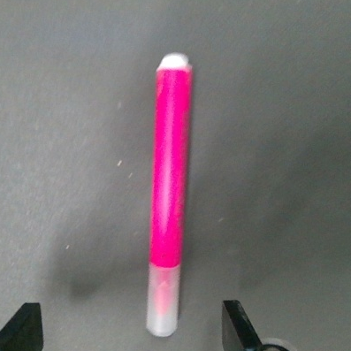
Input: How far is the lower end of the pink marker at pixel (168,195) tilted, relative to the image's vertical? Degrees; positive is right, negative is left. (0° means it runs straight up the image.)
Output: -3
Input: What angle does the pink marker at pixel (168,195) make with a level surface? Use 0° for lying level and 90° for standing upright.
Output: 4 degrees
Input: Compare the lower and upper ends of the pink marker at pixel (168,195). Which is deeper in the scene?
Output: The lower end
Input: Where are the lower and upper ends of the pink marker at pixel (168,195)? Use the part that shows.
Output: (161,336) and (176,54)
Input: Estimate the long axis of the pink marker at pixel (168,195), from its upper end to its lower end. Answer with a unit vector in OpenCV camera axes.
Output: (-0.06, 0.99, 0.13)
